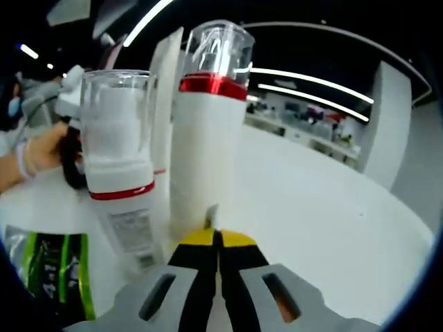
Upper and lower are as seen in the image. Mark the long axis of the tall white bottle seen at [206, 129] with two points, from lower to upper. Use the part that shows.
[191, 242] and [229, 21]
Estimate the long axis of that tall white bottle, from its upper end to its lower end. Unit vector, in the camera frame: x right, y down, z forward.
(-0.18, 0.95, 0.24)
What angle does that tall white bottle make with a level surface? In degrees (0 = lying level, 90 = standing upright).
81 degrees.
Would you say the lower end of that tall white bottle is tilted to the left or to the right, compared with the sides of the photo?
To the left.
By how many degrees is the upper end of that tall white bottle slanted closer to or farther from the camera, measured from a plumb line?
Farther from the camera by 9 degrees.
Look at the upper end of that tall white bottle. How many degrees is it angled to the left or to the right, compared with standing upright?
To the right by 1 degree.
